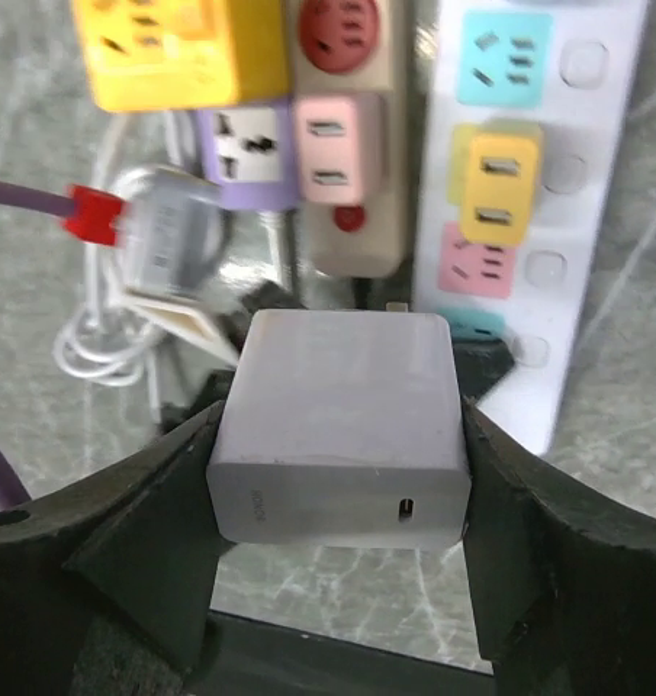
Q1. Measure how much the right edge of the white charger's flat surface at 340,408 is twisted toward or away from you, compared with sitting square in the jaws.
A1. Toward by 1 deg.

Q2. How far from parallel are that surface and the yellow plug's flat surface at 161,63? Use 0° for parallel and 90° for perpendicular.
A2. 79 deg.

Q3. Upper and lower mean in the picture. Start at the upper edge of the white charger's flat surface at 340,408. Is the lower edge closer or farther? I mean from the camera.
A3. Closer.

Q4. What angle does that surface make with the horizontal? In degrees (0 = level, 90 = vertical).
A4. 79 deg.

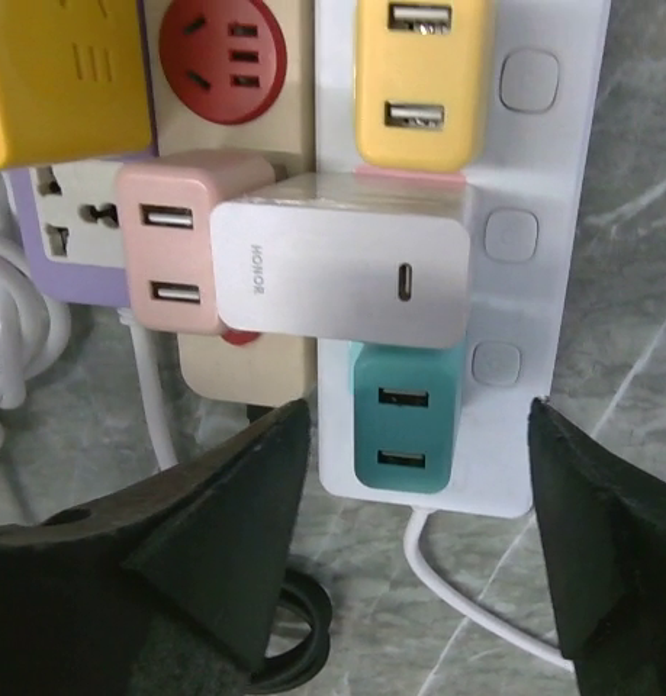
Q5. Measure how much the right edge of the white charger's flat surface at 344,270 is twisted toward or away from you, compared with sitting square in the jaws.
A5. Toward by 5 deg.

